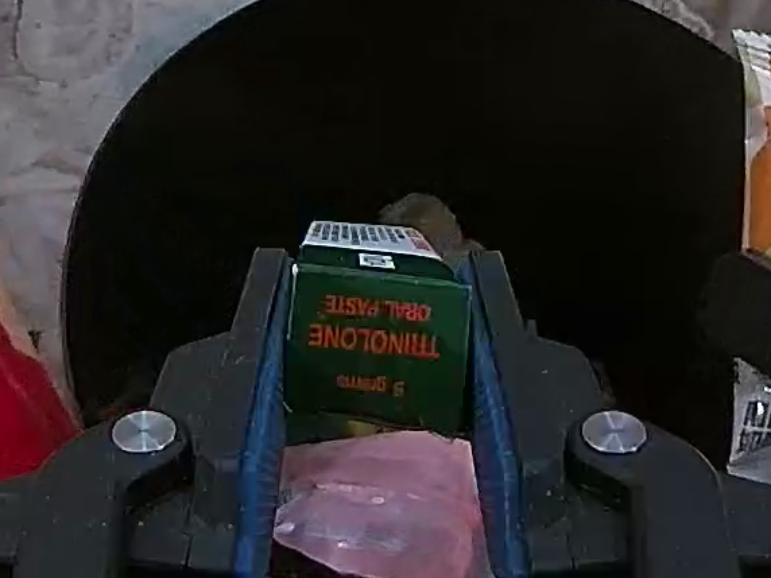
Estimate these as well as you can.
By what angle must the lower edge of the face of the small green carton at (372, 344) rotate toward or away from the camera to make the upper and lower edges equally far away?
Turn it toward the camera by 11°.

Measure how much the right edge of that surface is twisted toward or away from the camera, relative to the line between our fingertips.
Toward by 11°.

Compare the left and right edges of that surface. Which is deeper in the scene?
Left.

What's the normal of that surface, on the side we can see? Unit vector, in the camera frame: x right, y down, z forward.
(-0.17, 0.13, -0.98)

